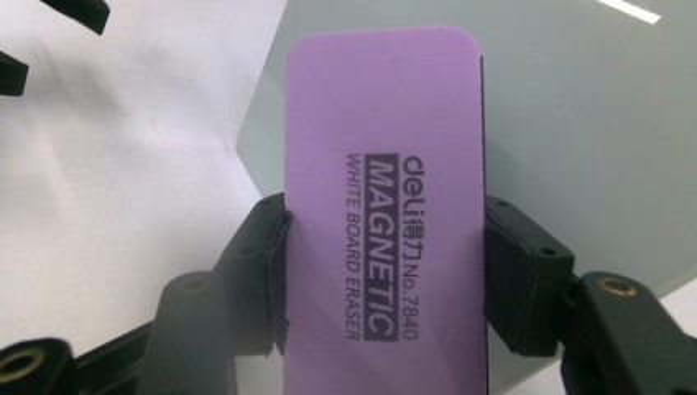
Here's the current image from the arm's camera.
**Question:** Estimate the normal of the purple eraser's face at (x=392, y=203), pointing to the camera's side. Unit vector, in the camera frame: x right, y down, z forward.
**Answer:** x=-0.16, y=-0.08, z=-0.98

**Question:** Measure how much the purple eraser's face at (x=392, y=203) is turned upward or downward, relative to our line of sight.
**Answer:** Up by 4 degrees.

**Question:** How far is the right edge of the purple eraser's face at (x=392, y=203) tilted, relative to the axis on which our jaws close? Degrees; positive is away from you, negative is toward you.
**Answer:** -9

